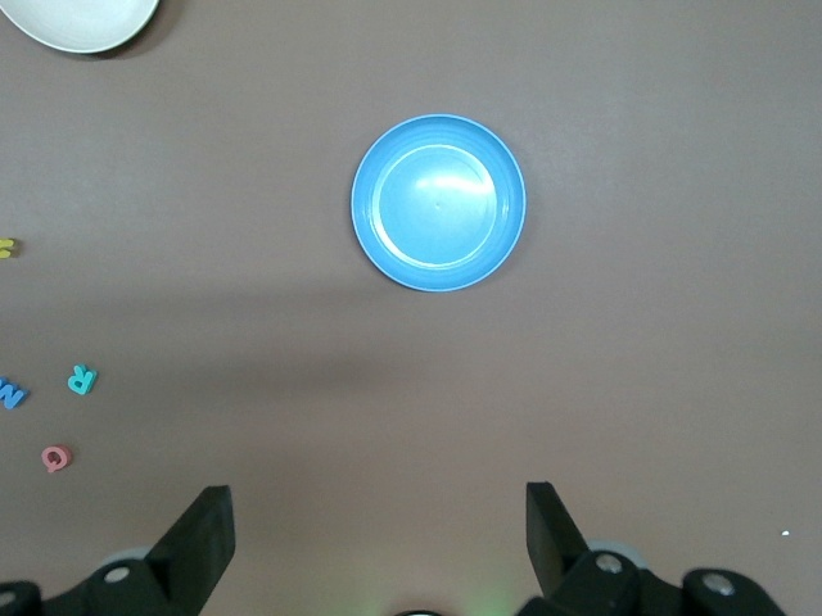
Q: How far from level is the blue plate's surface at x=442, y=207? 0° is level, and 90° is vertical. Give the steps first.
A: Normal (right, down, forward): x=-0.02, y=0.17, z=-0.99
Up: x=-0.02, y=0.18, z=-0.98
Result: 1°.
